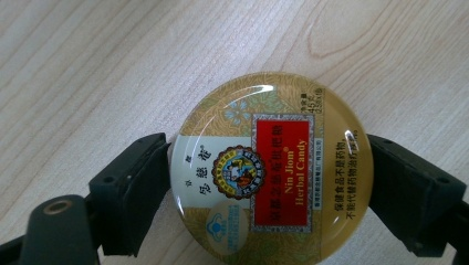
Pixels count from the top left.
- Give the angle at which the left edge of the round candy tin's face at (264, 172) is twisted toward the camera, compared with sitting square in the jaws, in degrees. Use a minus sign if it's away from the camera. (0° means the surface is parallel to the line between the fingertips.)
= -1
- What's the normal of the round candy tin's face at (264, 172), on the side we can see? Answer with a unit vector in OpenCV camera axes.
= (-0.02, 0.00, -1.00)
